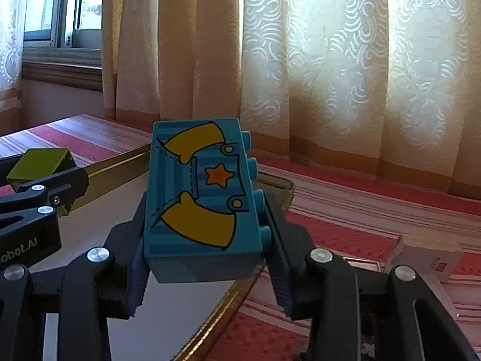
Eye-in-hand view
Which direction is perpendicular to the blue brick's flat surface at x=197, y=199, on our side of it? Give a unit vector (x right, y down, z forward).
(0.06, -0.58, -0.81)

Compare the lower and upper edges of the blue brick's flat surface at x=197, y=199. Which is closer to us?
the lower edge

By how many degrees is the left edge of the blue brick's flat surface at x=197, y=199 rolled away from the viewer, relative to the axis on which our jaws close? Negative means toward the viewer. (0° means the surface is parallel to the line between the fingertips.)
1

